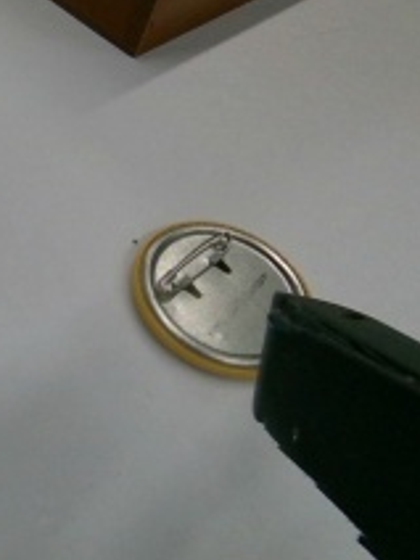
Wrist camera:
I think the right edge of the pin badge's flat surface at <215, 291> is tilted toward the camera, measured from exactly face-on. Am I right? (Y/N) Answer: N
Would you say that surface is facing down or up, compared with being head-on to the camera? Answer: up
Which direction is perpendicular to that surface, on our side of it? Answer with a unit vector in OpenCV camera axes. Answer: [0.42, -0.56, -0.71]
